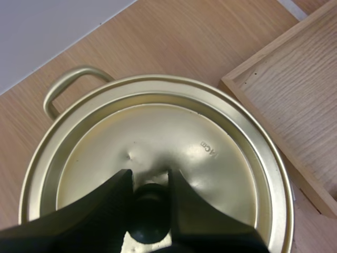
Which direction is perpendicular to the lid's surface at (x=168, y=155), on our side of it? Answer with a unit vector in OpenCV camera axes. [-0.06, -0.10, -0.99]
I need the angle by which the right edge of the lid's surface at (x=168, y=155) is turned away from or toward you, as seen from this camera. 3 deg toward me.
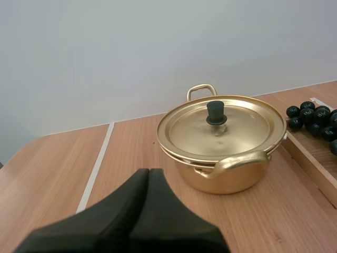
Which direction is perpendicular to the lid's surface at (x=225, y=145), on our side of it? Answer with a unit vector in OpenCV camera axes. [-0.20, -0.86, -0.47]
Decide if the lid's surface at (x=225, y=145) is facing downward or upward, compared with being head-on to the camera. Upward.
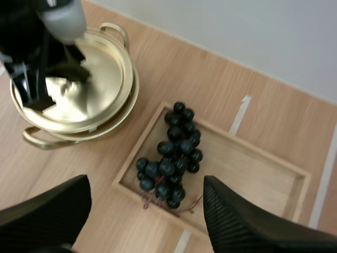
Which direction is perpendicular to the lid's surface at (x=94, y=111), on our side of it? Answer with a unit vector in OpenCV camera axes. [0.04, -0.31, -0.95]
